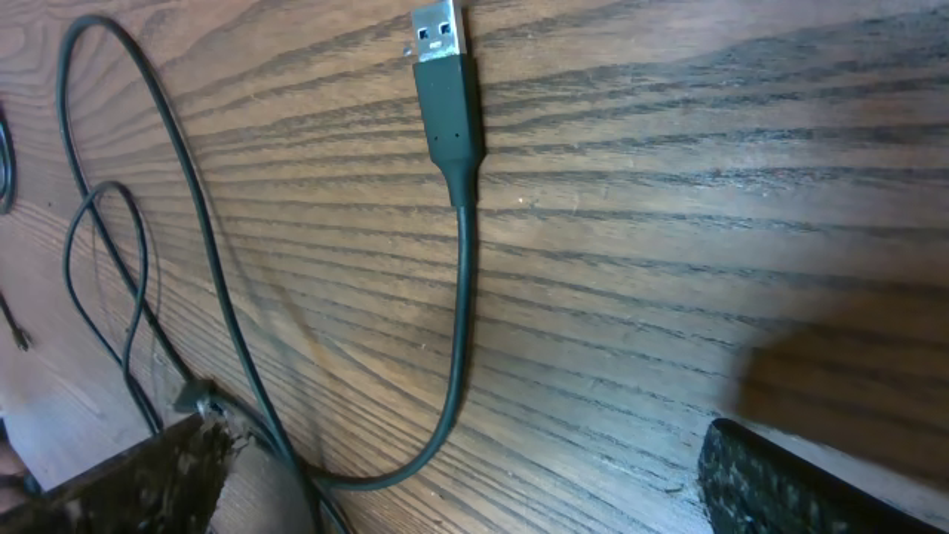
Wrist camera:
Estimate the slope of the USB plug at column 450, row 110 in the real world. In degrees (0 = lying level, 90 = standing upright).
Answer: 6 deg
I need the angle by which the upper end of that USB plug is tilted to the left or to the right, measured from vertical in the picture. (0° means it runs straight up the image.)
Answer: left by 10 deg
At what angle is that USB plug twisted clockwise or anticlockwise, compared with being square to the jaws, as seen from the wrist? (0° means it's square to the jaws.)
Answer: anticlockwise by 11 deg
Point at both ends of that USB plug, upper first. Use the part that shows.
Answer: column 430, row 3 and column 467, row 206
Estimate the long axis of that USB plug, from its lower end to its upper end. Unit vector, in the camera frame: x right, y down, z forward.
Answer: (-0.17, -0.95, -0.27)
